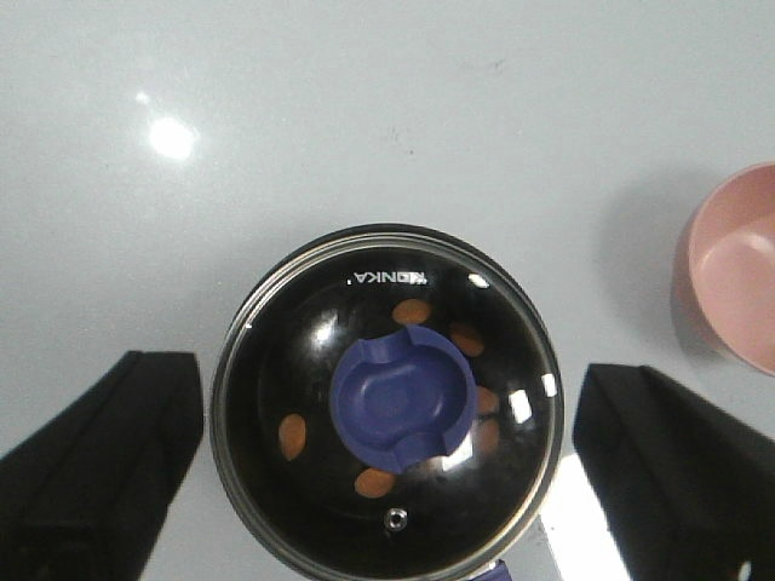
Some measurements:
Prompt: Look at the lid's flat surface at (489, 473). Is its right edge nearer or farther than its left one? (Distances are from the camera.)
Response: Farther

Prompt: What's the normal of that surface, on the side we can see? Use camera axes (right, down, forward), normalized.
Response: (0.08, -0.15, -0.99)

